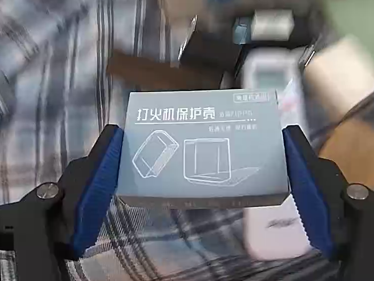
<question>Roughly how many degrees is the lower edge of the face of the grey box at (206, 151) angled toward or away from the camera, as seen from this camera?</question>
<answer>toward the camera by 21 degrees</answer>
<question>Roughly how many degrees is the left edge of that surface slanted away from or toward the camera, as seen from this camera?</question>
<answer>away from the camera by 4 degrees</answer>
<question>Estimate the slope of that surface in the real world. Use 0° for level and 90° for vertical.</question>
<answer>4 degrees</answer>
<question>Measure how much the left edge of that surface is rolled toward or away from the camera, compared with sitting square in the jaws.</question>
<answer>away from the camera by 5 degrees</answer>
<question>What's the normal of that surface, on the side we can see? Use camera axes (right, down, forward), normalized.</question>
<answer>x=-0.11, y=-0.39, z=-0.91</answer>
